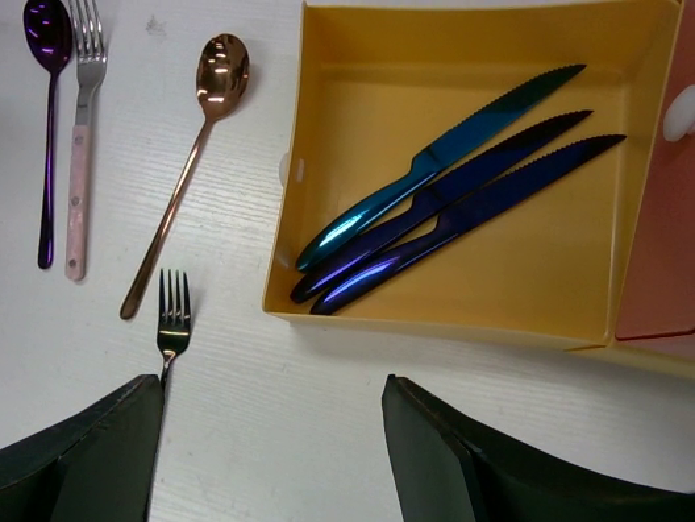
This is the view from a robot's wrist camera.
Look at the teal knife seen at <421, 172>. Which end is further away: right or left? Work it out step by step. Ends: right <578, 55>; left <295, 266>
Axis, left to right (right, down, forward): [0.80, -0.59, 0.10]
Result: The right end.
